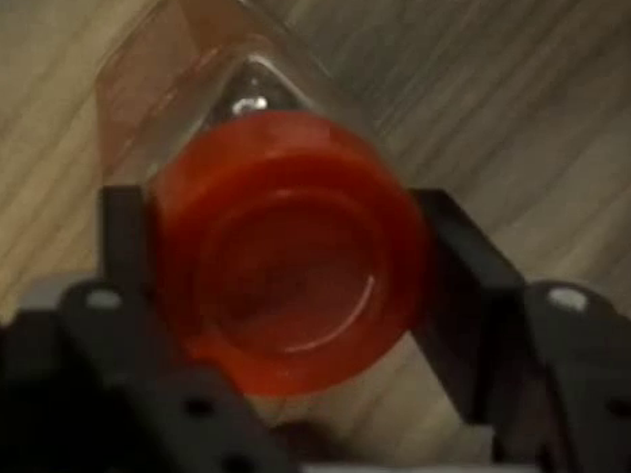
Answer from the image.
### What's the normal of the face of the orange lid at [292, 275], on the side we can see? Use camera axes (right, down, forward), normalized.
[0.24, 0.36, -0.90]

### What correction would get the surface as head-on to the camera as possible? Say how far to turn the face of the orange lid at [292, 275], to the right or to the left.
Turn it left by 13 deg.

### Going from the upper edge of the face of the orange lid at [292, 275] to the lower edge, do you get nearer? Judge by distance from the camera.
Nope.

